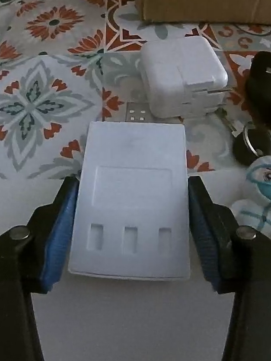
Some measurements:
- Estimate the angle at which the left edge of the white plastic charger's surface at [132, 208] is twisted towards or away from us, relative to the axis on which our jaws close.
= Towards us by 1 deg.
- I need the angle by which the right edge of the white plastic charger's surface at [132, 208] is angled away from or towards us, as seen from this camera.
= Away from us by 1 deg.
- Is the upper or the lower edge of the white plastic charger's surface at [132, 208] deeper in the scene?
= The upper edge.
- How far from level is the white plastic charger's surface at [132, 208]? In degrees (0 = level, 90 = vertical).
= 2 deg.
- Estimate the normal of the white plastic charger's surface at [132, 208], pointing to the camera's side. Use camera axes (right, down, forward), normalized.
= [0.03, -0.39, -0.92]
